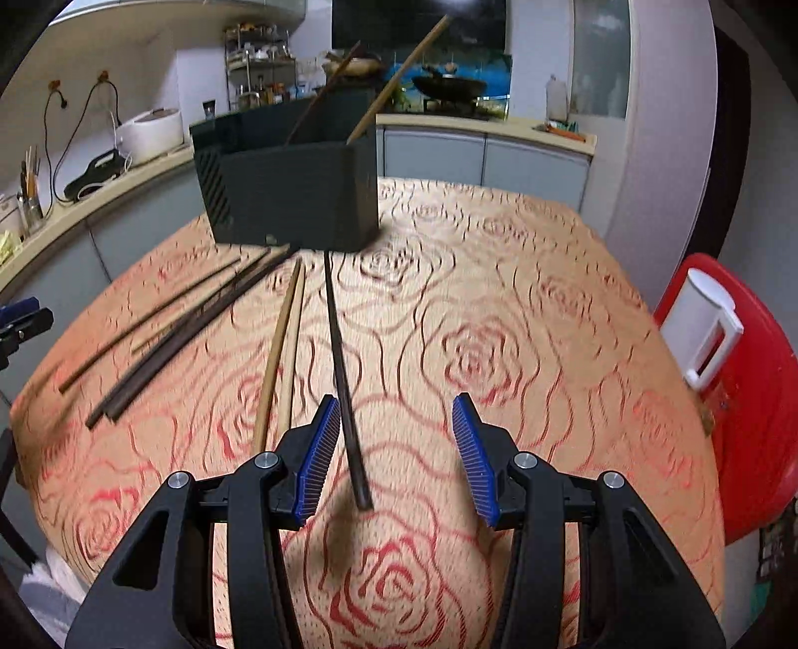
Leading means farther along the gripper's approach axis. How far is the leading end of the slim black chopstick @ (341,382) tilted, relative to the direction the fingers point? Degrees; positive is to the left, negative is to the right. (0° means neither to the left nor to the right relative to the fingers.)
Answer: 15
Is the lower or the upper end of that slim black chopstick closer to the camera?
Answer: lower
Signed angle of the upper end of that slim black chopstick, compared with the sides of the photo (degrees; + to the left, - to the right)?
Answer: 9
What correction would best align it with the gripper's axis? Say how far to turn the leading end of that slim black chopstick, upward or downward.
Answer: turn it down by 27°
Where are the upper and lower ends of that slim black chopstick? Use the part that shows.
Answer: (326,251) and (365,511)
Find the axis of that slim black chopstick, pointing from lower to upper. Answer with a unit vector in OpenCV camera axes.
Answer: [-0.24, -0.64, 0.73]
